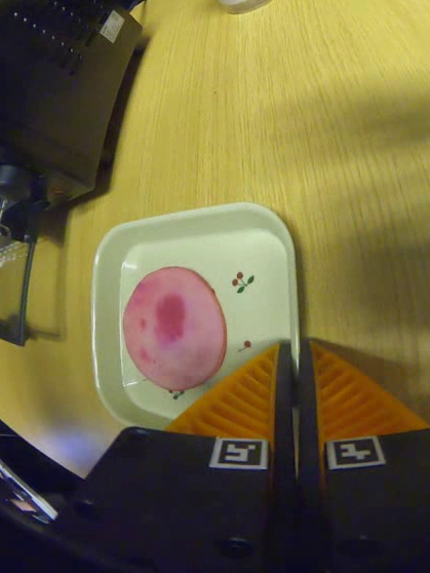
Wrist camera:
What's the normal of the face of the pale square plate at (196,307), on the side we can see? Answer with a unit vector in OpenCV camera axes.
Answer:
(-0.53, -0.09, -0.84)
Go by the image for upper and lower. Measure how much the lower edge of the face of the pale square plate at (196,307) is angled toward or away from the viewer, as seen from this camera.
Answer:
toward by 2°
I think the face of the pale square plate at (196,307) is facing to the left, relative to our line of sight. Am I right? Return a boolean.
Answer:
true
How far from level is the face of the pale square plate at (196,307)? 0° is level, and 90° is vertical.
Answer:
6°
